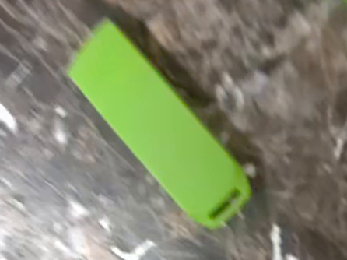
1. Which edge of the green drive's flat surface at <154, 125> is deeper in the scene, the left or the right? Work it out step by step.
Normal (right, down, forward): [-0.23, 0.03, -0.97]
Result: the left edge
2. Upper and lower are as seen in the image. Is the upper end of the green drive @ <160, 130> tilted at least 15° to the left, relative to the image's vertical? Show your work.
Ends: upper <85, 36>; lower <232, 219>
Result: yes
